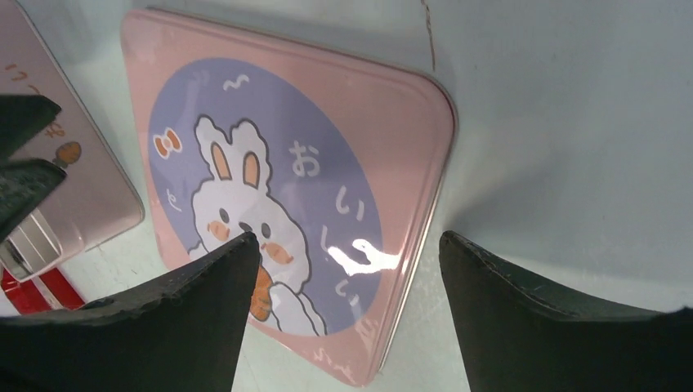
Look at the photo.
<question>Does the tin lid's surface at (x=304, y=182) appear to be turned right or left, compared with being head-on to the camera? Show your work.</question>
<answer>Normal (right, down, forward): [-0.49, 0.38, -0.79]
Result: Left.</answer>
